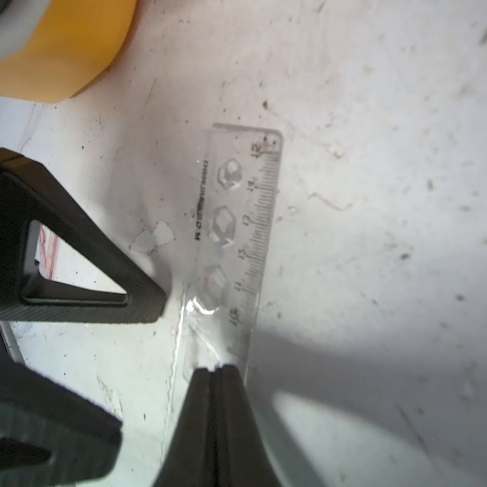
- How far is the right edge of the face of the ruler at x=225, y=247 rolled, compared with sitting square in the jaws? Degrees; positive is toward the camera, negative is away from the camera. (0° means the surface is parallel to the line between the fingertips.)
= 46
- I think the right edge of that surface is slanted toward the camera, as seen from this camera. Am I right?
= yes
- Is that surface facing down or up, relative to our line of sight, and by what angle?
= 5° down
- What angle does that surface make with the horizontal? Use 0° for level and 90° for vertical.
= 0°
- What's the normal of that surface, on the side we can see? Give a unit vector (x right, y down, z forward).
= (-0.65, 0.06, -0.76)
